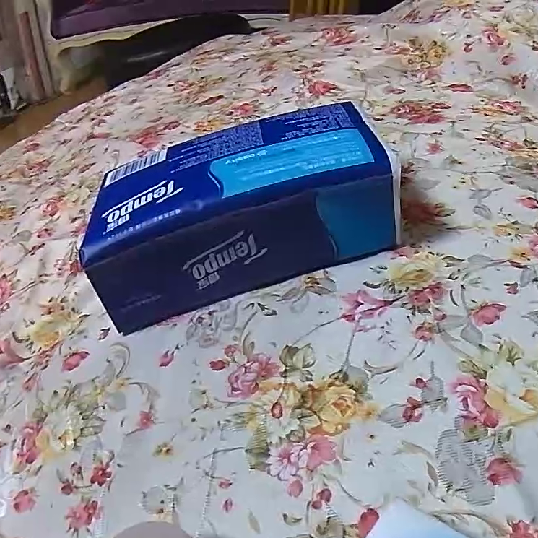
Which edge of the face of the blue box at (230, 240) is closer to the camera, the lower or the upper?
upper

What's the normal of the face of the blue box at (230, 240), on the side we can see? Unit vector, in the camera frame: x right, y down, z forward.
x=0.13, y=0.57, z=-0.81

